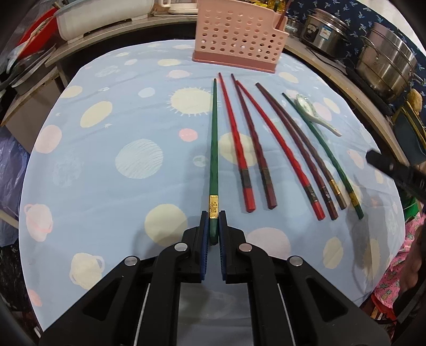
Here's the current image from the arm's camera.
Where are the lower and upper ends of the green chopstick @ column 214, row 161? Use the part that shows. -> column 213, row 244 and column 215, row 78
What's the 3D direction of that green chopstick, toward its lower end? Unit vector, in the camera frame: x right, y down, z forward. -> (-0.01, 0.85, -0.52)
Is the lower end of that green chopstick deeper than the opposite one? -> No
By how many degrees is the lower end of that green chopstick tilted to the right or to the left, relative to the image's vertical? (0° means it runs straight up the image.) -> 1° to the left
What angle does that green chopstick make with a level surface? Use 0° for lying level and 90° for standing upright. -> 2°
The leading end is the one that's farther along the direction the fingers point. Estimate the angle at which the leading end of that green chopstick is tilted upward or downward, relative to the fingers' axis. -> 43° upward
